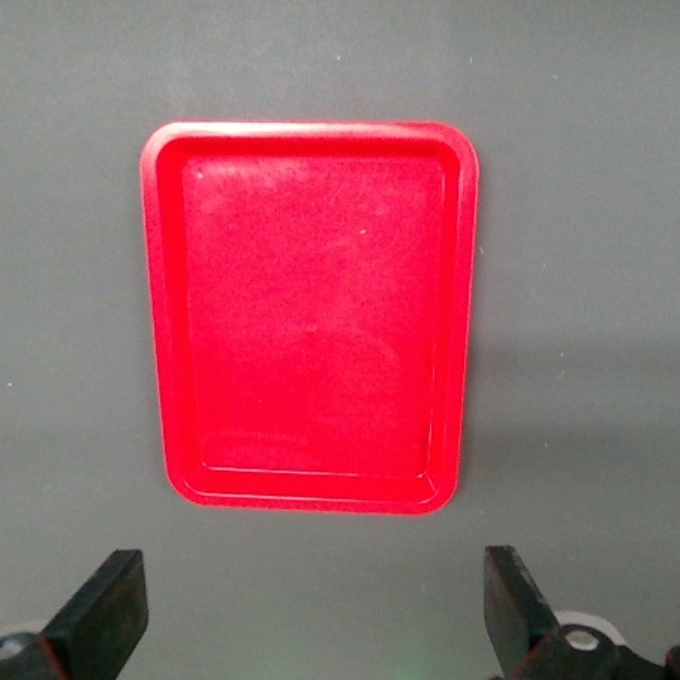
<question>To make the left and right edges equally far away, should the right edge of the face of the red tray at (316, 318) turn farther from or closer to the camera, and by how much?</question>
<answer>Turn it 8° farther from the camera.</answer>
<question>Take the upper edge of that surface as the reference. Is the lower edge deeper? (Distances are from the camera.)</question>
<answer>Yes.</answer>
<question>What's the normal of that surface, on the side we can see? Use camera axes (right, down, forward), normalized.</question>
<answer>x=-0.09, y=0.23, z=-0.97</answer>
